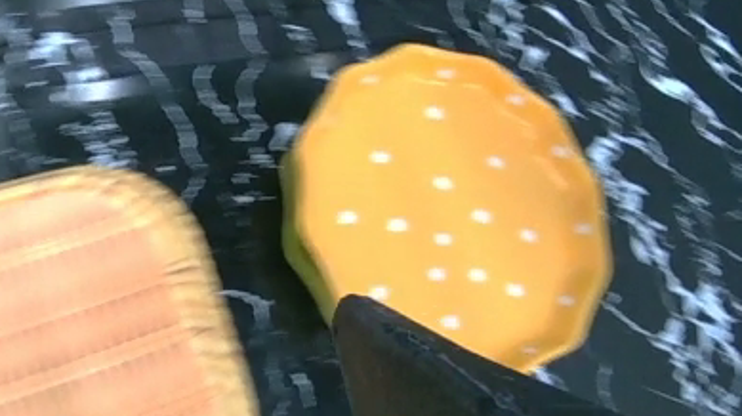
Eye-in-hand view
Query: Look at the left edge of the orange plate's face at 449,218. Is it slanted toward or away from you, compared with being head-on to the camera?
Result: Toward me
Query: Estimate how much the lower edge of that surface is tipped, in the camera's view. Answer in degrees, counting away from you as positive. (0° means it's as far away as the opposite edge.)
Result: -18
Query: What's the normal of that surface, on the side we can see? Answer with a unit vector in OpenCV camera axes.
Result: [0.50, -0.27, -0.83]
